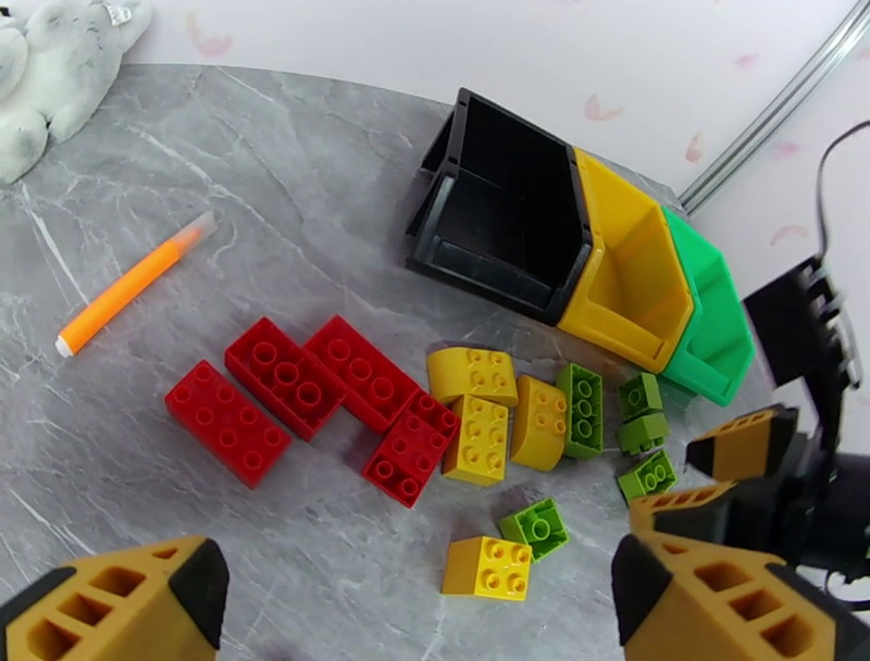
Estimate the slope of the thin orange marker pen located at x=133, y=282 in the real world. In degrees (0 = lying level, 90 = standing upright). 1°
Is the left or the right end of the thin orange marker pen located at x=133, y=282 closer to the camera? The left end
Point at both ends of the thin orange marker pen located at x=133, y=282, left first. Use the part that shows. x=59, y=352 and x=216, y=218
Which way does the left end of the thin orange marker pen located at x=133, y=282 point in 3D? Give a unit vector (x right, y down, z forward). x=-0.44, y=0.62, z=-0.64
